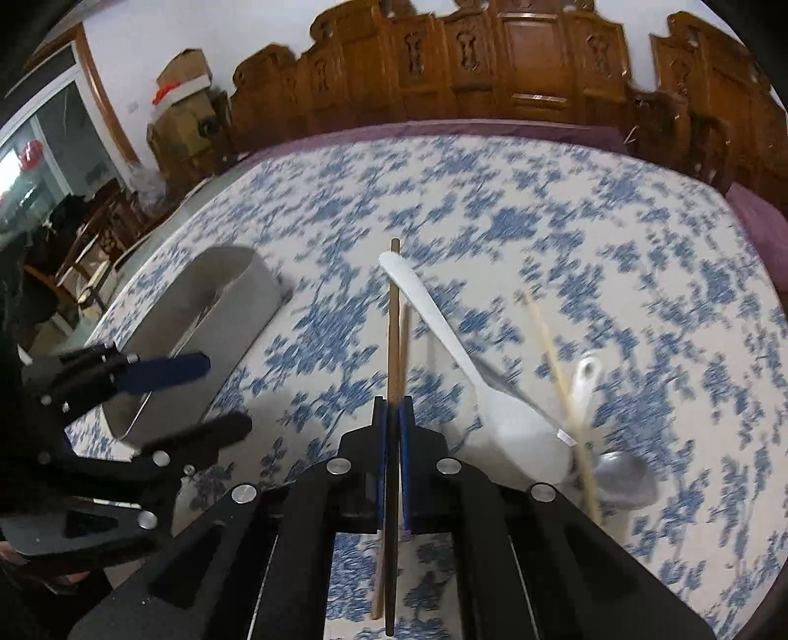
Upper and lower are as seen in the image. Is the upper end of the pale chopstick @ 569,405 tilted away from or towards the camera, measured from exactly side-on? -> away
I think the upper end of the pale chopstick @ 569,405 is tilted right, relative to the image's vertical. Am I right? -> no
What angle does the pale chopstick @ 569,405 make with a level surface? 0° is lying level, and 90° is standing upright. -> 0 degrees
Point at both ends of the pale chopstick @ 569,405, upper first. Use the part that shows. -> 524,287 and 595,526
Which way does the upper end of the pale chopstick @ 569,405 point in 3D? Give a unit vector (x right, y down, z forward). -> (-0.03, -0.75, 0.66)
